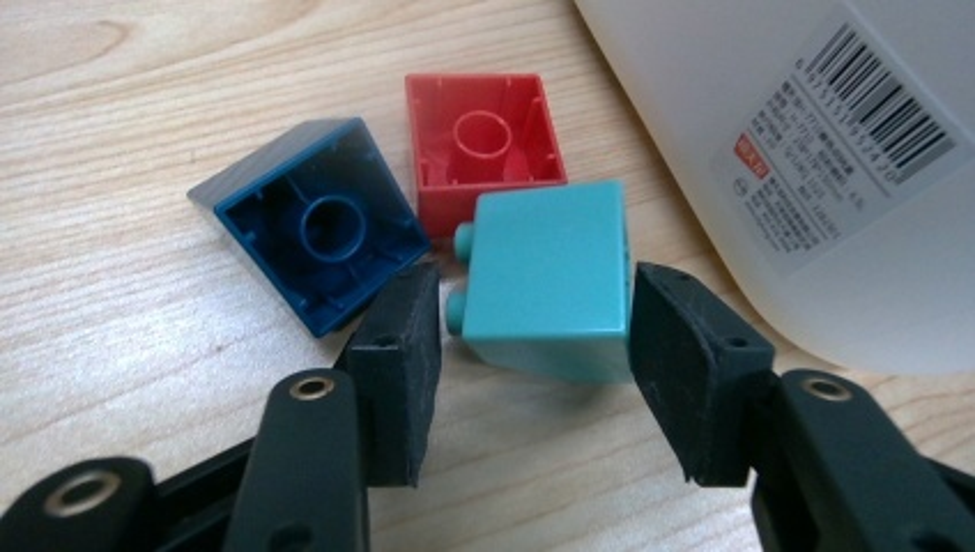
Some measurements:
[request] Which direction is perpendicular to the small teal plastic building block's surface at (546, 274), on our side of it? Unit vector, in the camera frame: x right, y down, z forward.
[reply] [-0.21, -0.40, -0.89]
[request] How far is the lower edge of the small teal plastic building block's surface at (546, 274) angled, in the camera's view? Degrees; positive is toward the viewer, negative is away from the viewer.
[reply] 24
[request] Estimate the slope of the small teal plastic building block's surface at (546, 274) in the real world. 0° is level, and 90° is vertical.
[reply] 20 degrees
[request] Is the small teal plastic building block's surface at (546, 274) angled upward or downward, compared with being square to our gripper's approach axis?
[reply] upward
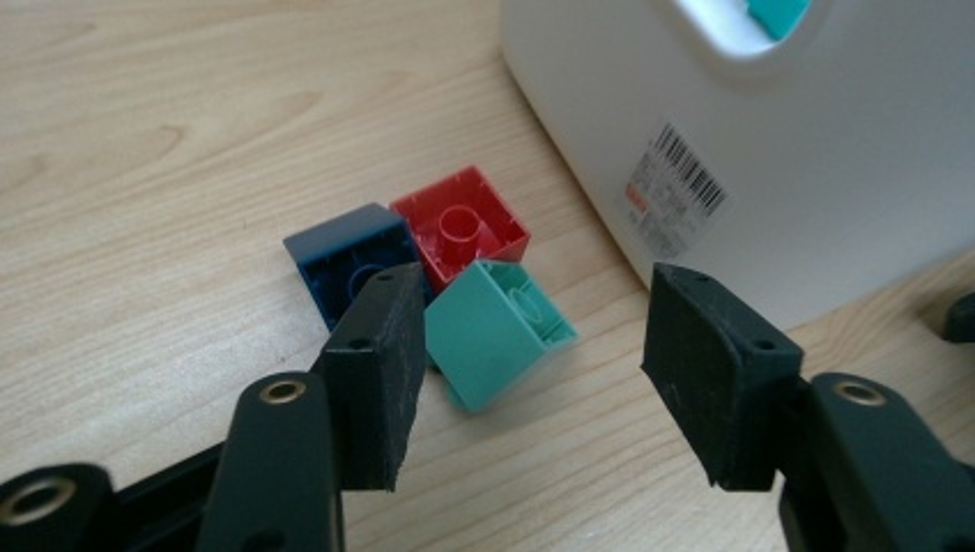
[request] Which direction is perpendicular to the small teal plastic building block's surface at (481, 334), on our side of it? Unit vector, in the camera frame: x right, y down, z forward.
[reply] [-0.46, 0.00, -0.89]
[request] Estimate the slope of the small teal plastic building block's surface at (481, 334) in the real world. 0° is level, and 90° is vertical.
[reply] 43 degrees
